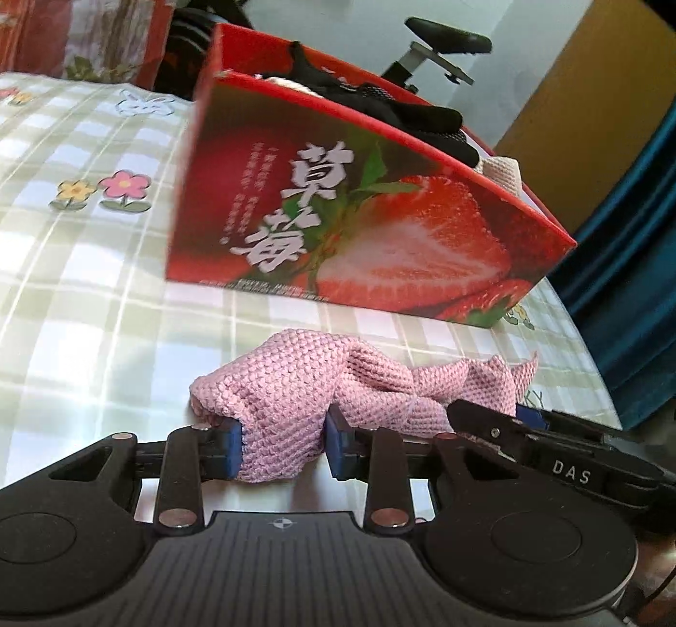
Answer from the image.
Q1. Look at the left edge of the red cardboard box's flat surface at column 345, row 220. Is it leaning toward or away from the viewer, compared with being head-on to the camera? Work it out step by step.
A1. Normal (right, down, forward): [0.23, 0.78, -0.58]
Result: Toward the viewer.

